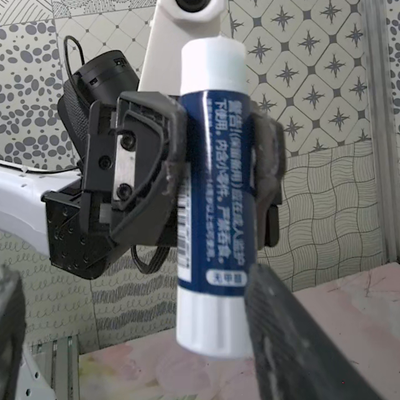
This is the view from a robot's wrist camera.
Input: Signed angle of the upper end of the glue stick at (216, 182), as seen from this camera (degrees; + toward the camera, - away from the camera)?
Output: -4
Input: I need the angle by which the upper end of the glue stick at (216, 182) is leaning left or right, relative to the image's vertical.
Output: 1° right
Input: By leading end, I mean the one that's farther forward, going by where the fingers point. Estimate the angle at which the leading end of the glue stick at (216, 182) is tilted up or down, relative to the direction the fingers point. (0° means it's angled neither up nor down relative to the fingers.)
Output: 46° up
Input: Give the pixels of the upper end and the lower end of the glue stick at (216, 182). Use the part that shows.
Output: (220, 36) and (212, 357)
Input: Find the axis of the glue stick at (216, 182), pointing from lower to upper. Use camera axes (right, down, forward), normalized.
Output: (0.07, -1.00, 0.02)
